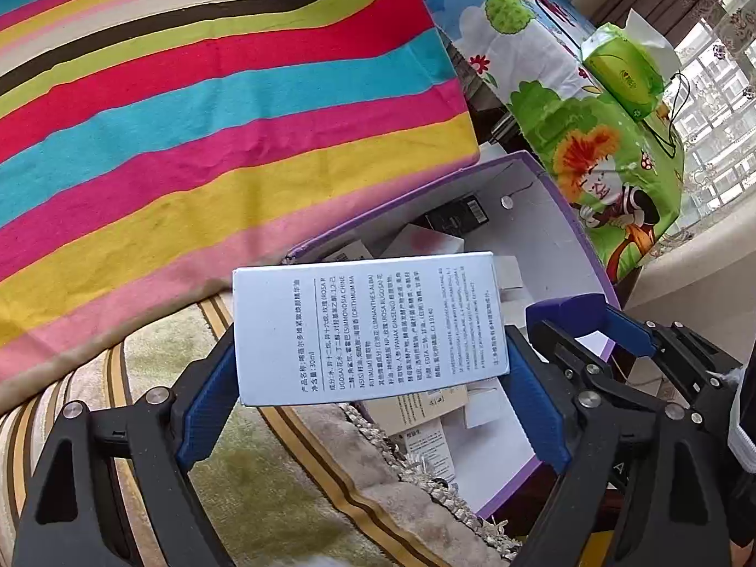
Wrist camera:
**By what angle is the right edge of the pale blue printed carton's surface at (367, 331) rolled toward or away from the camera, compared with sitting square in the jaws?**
6° away from the camera

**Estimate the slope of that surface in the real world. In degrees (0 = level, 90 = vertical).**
15°

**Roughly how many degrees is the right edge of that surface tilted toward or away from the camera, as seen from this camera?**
6° away from the camera

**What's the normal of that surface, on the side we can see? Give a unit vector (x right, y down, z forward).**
x=0.14, y=-0.20, z=-0.97

